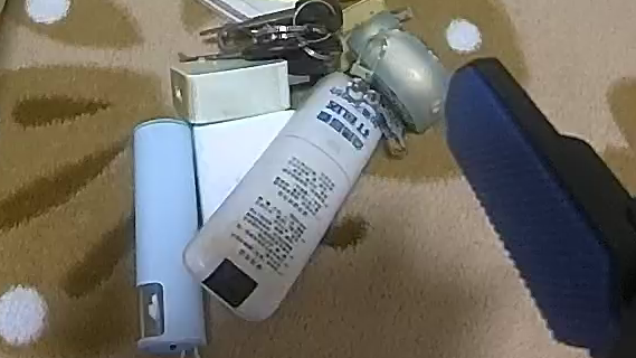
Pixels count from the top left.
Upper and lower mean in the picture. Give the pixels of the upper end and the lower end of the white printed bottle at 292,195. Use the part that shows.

364,85 and 215,300

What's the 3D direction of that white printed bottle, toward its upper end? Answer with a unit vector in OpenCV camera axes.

x=0.40, y=-0.65, z=0.65

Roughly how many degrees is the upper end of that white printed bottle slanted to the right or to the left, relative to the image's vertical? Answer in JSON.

{"direction": "right", "degrees": 35}

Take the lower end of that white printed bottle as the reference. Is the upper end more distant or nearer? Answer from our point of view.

more distant

